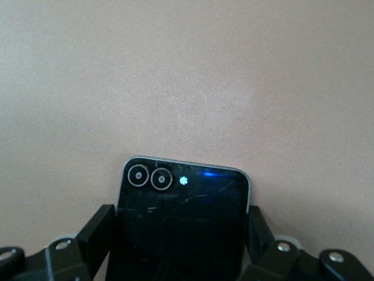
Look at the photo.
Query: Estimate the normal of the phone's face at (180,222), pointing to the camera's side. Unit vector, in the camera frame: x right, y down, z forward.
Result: x=-0.10, y=-0.07, z=-0.99
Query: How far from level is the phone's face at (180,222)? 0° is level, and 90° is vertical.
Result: 3°
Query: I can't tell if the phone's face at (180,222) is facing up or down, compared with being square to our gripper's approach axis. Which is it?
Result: Up
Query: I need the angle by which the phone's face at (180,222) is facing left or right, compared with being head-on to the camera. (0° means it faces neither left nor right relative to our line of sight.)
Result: Left by 7°
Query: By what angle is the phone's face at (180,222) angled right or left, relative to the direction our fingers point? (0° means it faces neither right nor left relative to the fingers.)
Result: Left by 3°
